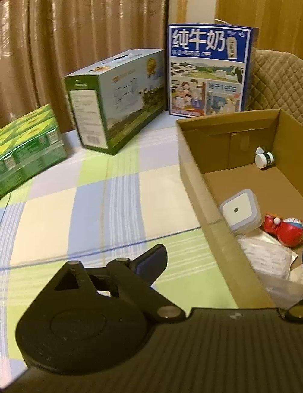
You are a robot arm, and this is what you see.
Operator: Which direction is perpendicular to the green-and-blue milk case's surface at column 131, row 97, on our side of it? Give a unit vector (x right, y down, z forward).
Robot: [0.86, 0.24, -0.45]
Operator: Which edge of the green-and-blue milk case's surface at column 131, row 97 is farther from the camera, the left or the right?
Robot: The right edge
